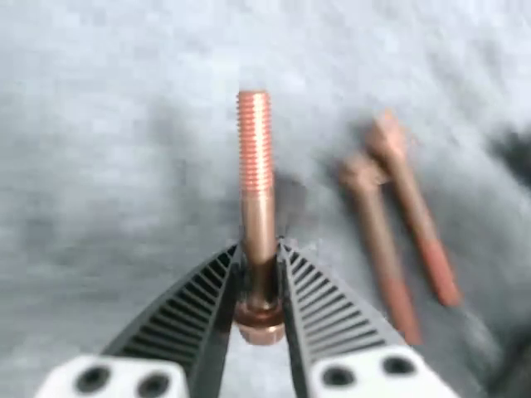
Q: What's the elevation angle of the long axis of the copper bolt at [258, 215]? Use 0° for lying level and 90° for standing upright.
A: 12°
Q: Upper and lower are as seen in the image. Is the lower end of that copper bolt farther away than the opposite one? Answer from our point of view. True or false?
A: True
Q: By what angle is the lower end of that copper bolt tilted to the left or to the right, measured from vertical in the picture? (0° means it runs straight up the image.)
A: 2° right
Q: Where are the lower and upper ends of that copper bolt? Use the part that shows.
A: [262, 344] and [255, 91]
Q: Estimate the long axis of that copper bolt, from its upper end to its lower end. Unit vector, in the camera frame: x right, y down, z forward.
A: [0.02, 0.99, 0.16]
